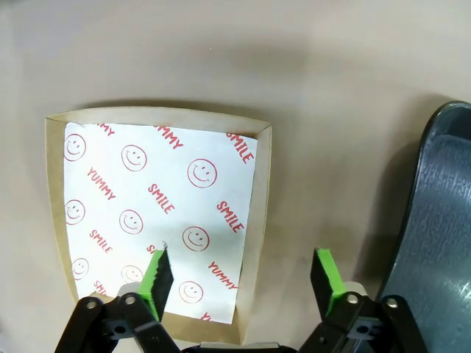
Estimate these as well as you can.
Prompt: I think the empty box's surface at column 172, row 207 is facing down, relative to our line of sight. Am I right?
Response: yes

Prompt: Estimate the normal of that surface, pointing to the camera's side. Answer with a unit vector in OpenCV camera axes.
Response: x=-0.05, y=0.24, z=-0.97

